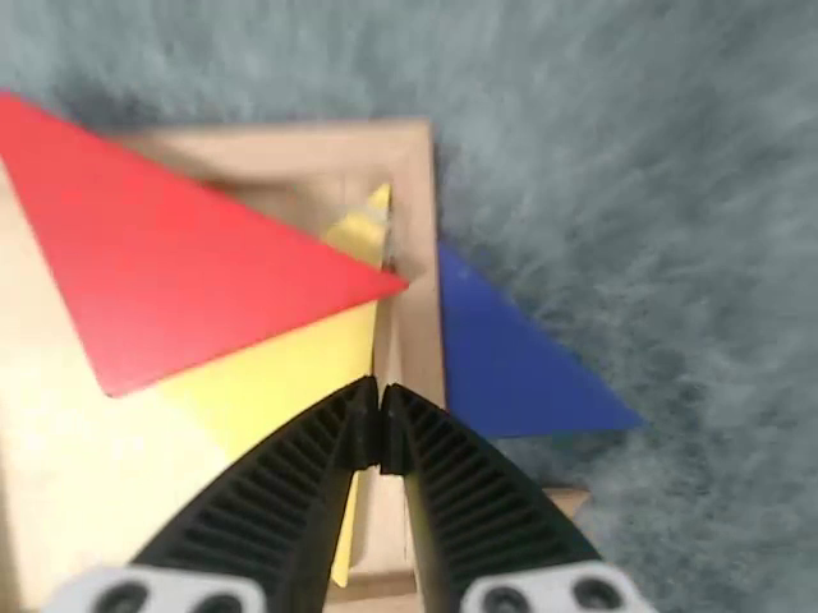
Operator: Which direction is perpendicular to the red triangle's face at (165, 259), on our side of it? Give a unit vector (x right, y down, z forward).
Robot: [0.12, 0.11, -0.99]
